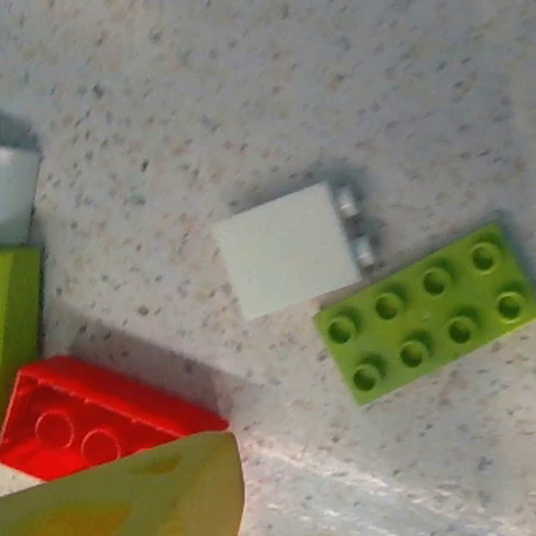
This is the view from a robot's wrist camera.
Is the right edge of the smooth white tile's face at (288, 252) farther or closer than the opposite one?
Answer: Closer
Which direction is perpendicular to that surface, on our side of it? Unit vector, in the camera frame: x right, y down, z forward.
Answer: [-0.33, 0.10, -0.94]
